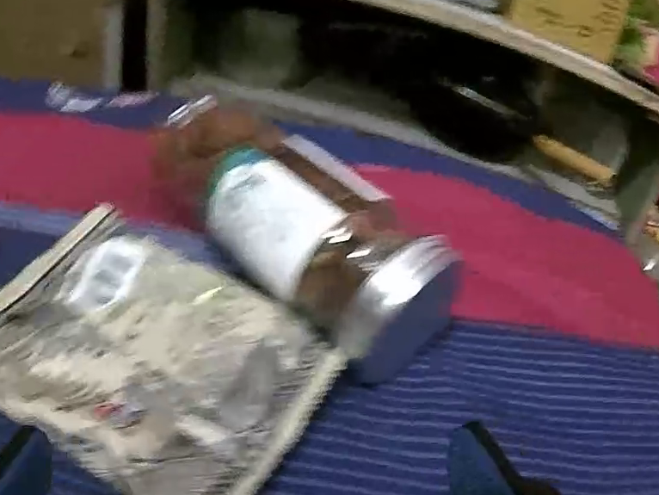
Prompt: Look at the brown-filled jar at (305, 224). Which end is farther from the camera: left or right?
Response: The left end.

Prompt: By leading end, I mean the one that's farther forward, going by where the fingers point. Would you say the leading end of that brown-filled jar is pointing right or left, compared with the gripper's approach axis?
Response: Left.

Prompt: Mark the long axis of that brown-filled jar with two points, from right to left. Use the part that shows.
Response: (432, 341) and (173, 112)

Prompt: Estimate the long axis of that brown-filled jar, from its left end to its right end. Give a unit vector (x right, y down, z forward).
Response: [0.65, 0.58, -0.49]

